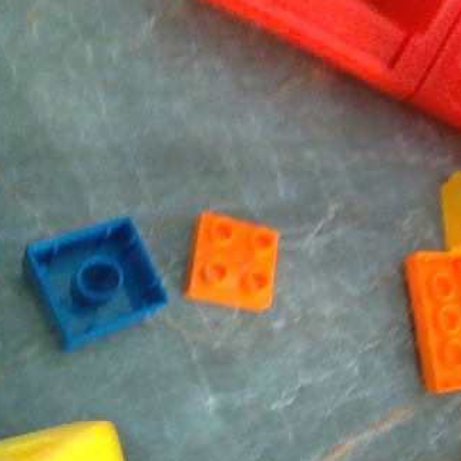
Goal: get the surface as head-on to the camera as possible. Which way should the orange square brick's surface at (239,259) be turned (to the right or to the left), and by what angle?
turn it left by 17°
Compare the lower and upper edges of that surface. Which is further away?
upper
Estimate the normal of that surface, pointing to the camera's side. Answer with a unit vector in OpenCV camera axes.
(0.27, -0.27, -0.92)
